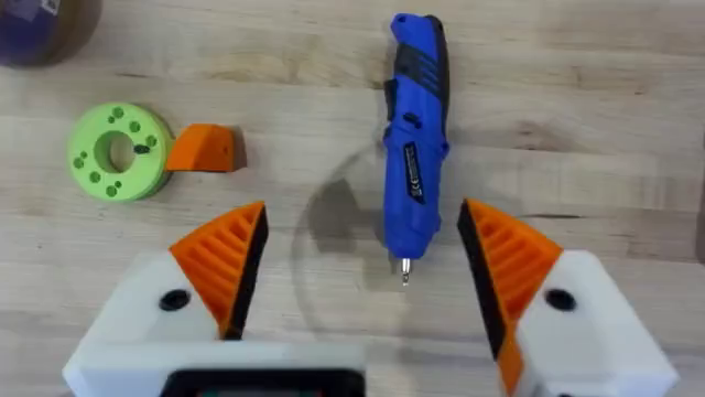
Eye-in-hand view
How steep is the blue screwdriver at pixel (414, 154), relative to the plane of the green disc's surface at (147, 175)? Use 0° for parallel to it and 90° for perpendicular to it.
2 deg
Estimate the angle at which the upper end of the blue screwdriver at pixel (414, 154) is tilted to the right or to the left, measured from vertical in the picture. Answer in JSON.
{"direction": "right", "degrees": 4}
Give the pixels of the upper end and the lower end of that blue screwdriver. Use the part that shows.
(424, 13) and (404, 284)
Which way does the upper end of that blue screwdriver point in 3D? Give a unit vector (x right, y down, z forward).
[0.07, -1.00, -0.02]
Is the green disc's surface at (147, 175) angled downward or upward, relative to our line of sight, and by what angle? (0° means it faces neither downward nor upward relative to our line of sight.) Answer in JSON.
{"direction": "none", "degrees": 0}
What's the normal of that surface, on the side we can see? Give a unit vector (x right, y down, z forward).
[-0.05, 0.05, -1.00]
